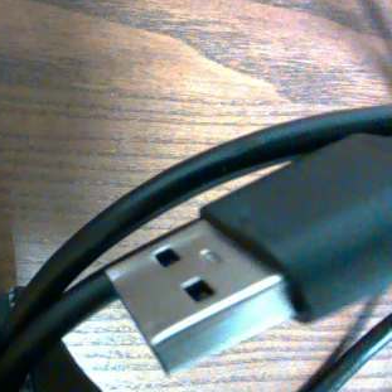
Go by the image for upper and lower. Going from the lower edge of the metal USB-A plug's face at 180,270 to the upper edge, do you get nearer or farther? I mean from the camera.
farther
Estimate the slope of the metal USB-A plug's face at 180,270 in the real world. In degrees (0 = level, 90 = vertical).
67°
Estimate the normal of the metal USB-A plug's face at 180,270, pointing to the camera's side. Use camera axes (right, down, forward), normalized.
x=-0.11, y=-0.67, z=-0.74
